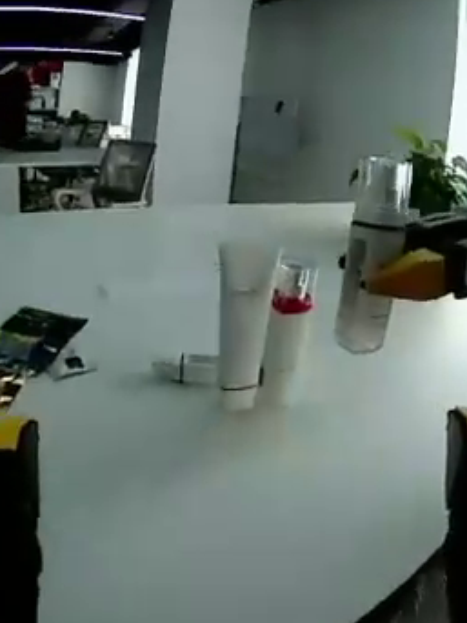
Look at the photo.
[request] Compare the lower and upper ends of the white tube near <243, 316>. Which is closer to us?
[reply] Upper.
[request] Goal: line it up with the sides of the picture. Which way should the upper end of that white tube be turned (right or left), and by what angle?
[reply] Turn it left by 6 degrees.
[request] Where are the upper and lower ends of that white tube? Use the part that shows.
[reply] <251, 240> and <236, 392>
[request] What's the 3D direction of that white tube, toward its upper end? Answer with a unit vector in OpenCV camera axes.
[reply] x=0.08, y=-0.89, z=-0.44
